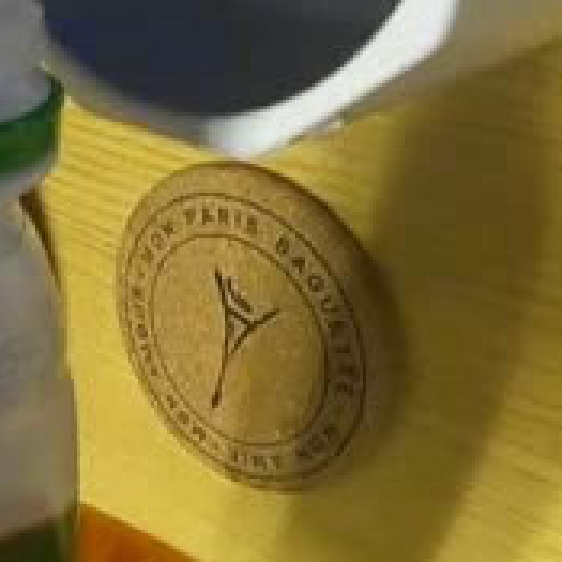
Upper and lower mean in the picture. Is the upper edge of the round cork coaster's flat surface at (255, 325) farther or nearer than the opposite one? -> nearer
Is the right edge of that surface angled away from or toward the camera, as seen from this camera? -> toward the camera
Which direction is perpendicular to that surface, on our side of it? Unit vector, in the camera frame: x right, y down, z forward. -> (-0.66, 0.32, -0.67)
